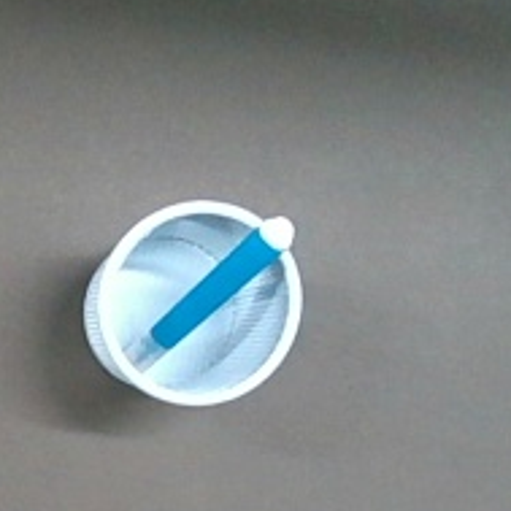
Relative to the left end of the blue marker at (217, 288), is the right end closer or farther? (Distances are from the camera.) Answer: Closer
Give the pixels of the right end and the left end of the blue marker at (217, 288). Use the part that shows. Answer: (289, 221) and (148, 350)
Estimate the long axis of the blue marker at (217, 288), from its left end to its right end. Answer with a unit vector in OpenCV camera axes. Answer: x=0.55, y=-0.51, z=-0.67
